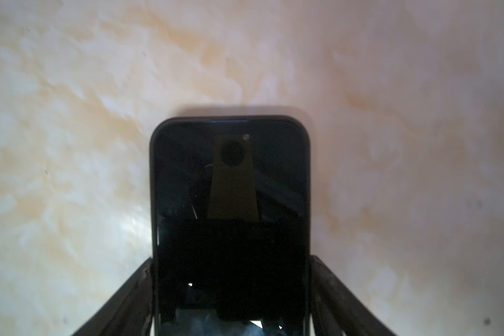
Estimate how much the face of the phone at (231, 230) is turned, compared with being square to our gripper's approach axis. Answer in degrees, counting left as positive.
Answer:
0
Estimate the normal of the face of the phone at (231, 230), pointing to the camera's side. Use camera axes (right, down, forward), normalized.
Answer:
(0.12, 0.07, -0.99)
